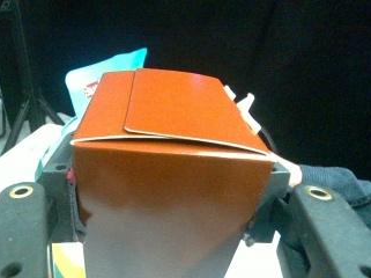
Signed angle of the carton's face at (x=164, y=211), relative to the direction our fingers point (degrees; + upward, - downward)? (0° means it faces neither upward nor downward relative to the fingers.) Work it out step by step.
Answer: Normal (right, down, forward): (0.14, 0.49, -0.86)
Fingers: (-0.20, -0.30, 0.93)
Result: -12
